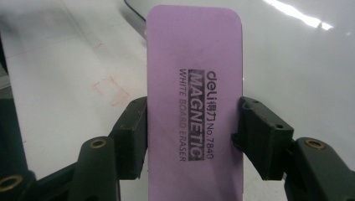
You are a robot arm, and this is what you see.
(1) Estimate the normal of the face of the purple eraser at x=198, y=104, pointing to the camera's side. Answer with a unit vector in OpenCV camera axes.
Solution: x=0.09, y=0.02, z=-1.00
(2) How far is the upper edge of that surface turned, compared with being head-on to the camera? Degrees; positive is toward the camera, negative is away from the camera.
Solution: 2
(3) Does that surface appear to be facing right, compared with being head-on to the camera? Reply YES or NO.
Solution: YES
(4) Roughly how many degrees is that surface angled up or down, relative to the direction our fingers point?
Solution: 17° up.
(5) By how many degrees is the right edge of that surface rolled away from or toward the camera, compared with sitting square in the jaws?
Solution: 5° away.
